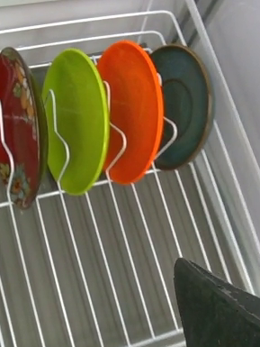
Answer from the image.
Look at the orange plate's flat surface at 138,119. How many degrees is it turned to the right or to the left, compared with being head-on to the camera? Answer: to the left by 55°
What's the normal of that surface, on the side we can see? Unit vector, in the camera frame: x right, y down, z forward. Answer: x=-0.83, y=0.02, z=-0.56
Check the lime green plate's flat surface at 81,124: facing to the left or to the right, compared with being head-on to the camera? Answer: to the left
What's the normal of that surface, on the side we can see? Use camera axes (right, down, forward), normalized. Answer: x=-0.81, y=0.04, z=-0.59
